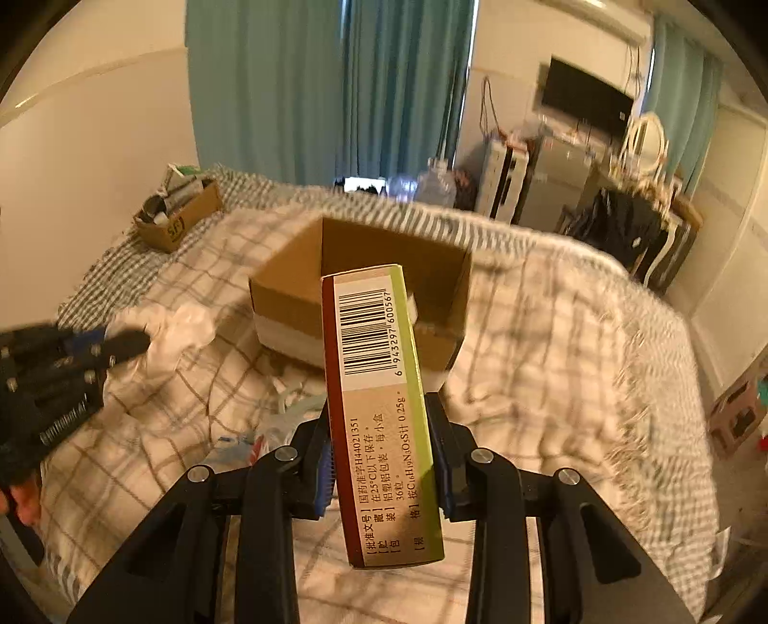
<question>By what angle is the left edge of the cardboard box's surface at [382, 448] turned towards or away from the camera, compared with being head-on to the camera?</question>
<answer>Away from the camera by 7°</answer>
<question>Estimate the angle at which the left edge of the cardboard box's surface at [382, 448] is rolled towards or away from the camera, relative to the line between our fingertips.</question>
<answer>Away from the camera by 7°</answer>
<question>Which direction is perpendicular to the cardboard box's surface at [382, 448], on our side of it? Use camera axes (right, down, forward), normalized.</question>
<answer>x=-0.11, y=-0.45, z=-0.88</answer>
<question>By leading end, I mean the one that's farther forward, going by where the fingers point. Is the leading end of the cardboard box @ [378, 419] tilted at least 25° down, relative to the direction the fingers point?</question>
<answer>Nope</answer>
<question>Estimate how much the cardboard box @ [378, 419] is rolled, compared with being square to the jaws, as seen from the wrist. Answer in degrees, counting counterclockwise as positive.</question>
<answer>8</answer>
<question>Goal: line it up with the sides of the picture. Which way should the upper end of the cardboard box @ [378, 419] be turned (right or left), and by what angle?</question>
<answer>Turn it right by 6°</answer>
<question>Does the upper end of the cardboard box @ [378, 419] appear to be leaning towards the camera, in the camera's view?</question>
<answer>Nope</answer>
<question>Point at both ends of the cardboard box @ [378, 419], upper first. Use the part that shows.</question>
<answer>[363, 267] and [396, 567]</answer>
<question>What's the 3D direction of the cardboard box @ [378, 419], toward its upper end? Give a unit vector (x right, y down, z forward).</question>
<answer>x=-0.11, y=-0.88, z=0.45</answer>
